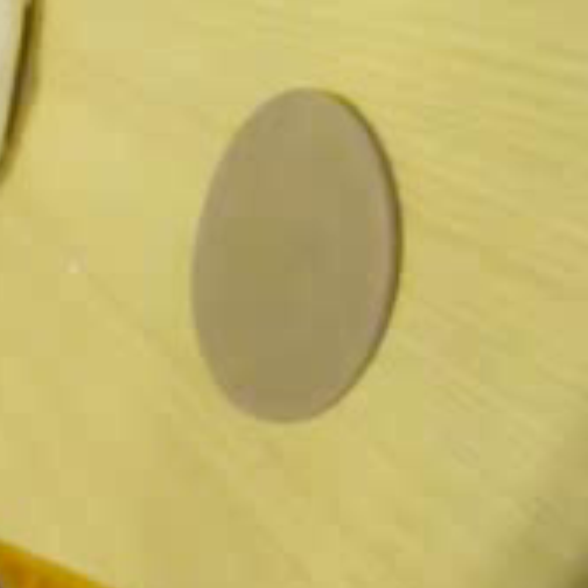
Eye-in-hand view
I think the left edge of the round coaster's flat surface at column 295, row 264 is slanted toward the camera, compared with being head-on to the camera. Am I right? No.
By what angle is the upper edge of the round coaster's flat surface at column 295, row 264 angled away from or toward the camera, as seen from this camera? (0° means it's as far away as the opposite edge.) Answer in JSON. {"direction": "away", "degrees": 3}
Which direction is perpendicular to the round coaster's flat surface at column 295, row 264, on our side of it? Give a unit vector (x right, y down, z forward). x=-0.82, y=-0.02, z=-0.57
